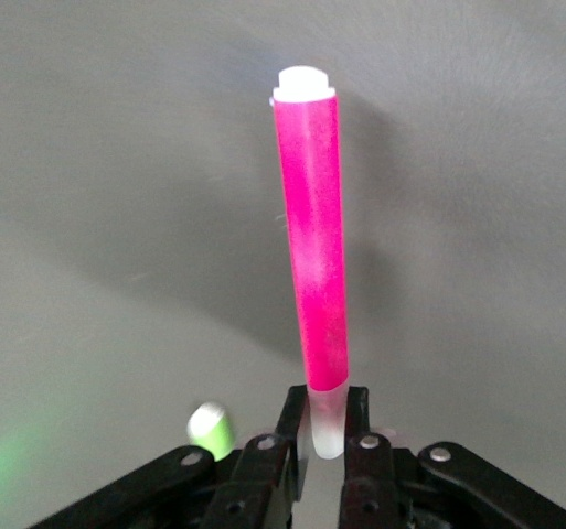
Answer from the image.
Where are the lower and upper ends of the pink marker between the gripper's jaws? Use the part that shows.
column 330, row 458 and column 304, row 66
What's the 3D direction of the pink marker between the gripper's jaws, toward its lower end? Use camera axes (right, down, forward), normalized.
(0.10, 0.86, 0.51)
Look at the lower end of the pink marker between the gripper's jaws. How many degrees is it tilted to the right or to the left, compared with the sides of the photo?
4 degrees to the right.
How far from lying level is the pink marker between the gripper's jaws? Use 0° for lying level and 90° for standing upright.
1 degree.
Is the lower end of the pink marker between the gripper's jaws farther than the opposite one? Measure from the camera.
Yes.
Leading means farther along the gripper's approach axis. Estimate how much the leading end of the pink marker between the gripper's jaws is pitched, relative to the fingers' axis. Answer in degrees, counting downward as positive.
63
